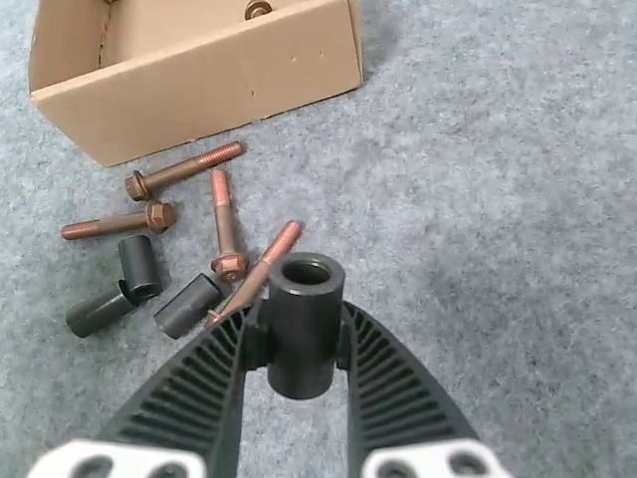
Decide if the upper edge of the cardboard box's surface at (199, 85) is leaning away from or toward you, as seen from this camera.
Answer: Toward me
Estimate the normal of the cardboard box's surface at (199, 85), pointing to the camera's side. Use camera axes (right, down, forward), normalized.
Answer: (0.20, 0.87, -0.46)
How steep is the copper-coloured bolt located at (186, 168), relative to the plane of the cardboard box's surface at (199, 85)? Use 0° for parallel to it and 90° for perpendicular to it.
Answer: 11°
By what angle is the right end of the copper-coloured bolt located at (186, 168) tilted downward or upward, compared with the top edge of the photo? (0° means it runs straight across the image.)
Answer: Upward by 21°
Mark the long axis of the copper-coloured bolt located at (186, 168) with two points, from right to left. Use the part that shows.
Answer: (242, 146) and (127, 191)
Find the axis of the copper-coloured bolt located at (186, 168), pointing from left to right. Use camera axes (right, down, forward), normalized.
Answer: (0.92, -0.39, 0.09)
